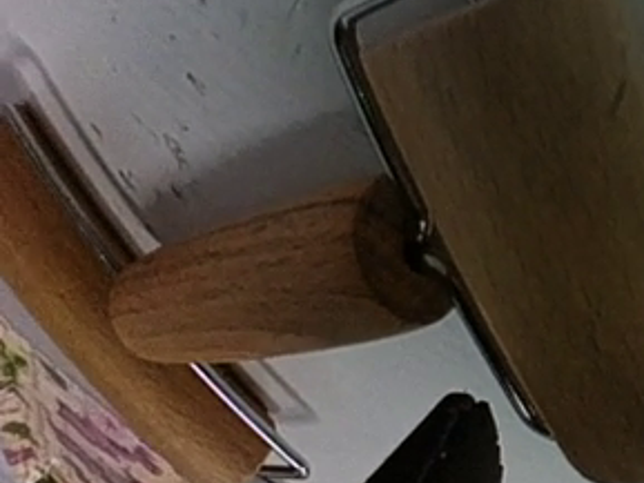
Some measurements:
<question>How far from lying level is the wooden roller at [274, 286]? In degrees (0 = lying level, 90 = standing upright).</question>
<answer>1°</answer>
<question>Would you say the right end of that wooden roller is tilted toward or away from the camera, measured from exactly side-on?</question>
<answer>toward the camera</answer>
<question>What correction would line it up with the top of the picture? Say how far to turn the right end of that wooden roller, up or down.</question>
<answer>turn it 16° down</answer>
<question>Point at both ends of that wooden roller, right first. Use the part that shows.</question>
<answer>[433, 239] and [114, 329]</answer>
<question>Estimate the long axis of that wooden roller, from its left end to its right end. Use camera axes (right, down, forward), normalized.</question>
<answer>(0.63, -0.21, -0.75)</answer>
